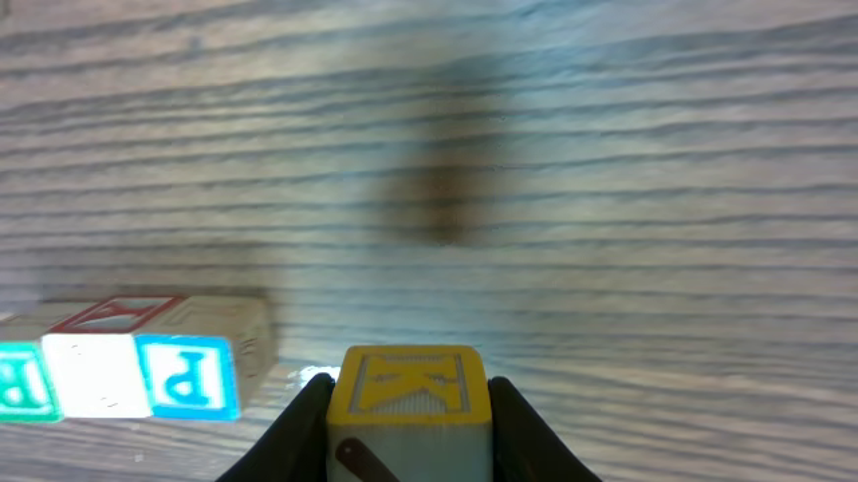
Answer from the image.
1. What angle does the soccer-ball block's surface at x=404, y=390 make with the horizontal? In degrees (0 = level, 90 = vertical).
89 deg
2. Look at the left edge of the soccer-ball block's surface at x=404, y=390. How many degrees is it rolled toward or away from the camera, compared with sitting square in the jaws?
0 deg
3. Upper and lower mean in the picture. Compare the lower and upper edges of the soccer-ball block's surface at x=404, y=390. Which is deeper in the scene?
upper
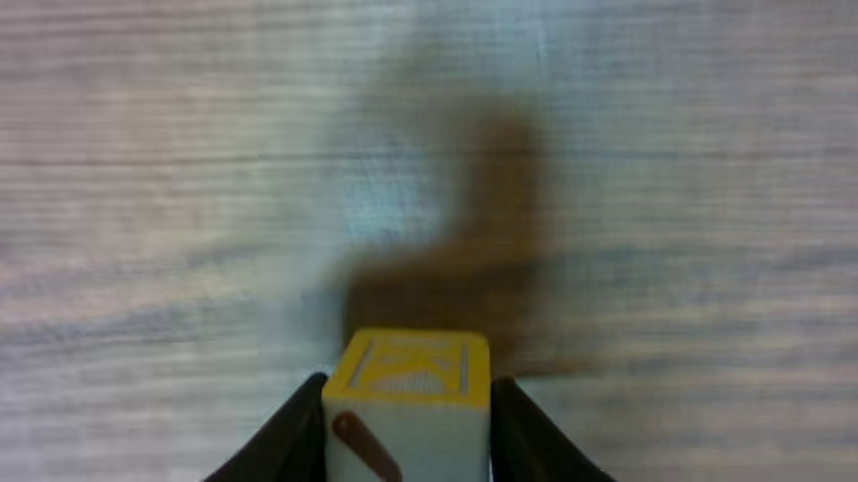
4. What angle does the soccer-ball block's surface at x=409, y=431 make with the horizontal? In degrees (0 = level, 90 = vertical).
4 deg
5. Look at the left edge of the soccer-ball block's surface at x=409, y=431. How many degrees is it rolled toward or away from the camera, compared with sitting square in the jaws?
4 deg away
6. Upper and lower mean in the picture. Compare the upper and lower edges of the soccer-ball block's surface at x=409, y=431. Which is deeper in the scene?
lower
